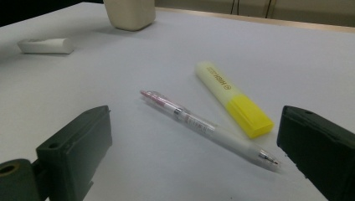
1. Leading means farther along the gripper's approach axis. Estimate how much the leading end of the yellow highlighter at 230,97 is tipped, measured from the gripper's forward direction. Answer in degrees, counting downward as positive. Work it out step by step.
Ends: upper 197,63; lower 266,133
Axis, lower to upper (right, down, forward): x=-0.36, y=-0.59, z=0.72
Fingers: x=-0.01, y=-0.31, z=0.95
Result: -21
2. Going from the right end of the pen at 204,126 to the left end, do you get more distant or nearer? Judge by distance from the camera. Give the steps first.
Ends: left 141,90; right 278,169
Axis, right to left (right, down, forward): x=-0.78, y=-0.41, z=0.48
Result: More distant
